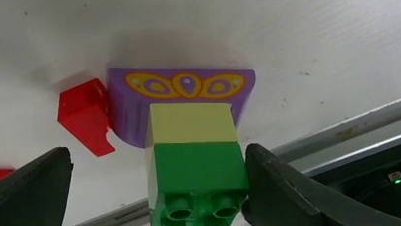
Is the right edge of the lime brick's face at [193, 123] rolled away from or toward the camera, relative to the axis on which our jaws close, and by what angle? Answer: 6° away
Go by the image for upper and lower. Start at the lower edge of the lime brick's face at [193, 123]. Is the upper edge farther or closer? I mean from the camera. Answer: farther
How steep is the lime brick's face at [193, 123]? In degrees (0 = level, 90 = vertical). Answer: 85°
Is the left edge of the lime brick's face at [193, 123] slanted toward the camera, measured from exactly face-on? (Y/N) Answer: Y
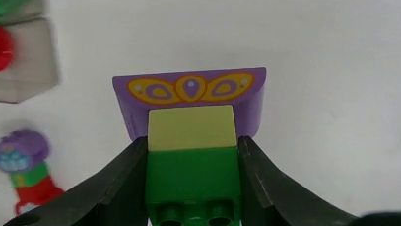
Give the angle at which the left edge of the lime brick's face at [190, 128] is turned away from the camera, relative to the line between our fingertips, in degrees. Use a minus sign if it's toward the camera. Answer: 0
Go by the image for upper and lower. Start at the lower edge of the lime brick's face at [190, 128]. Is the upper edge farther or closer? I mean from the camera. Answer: farther
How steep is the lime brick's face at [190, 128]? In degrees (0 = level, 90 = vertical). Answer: 60°
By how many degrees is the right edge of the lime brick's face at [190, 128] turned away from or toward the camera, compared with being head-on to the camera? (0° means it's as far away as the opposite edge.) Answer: 4° toward
